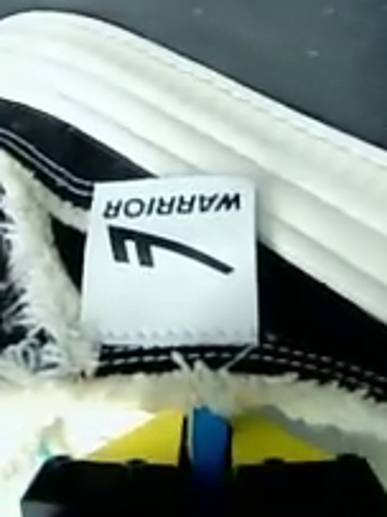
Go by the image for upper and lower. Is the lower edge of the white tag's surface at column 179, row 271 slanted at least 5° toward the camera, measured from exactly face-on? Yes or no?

Yes

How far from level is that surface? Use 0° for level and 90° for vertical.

80°

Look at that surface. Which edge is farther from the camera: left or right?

Left

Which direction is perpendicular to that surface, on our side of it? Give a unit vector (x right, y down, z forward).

(-0.17, -0.36, -0.92)

